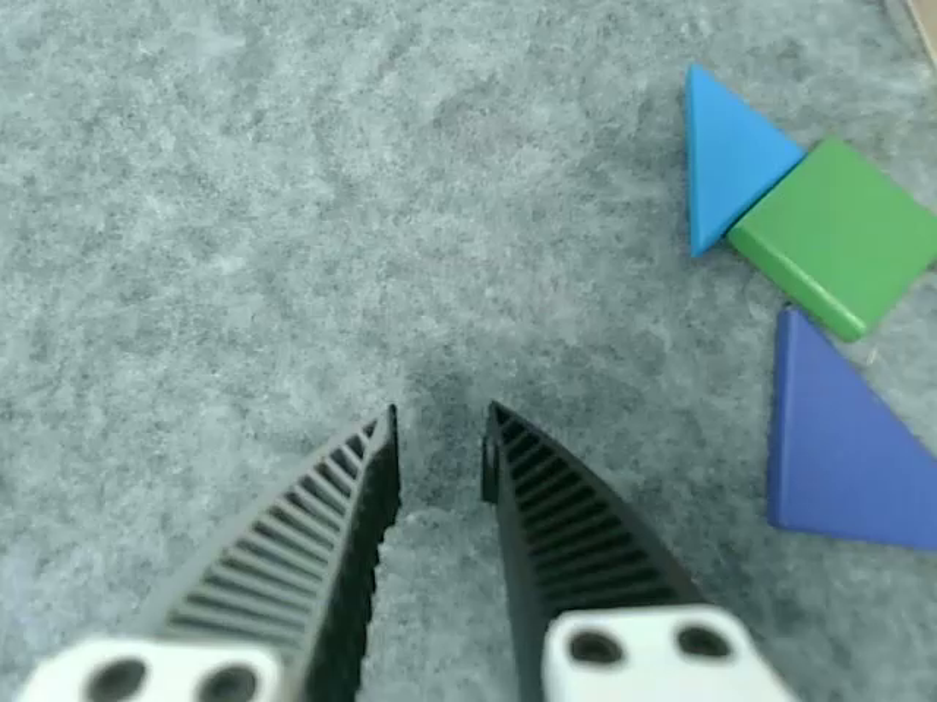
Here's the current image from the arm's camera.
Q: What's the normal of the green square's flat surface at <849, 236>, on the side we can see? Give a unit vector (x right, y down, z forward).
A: [0.00, -0.26, -0.96]
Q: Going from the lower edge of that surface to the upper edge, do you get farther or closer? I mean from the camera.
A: farther
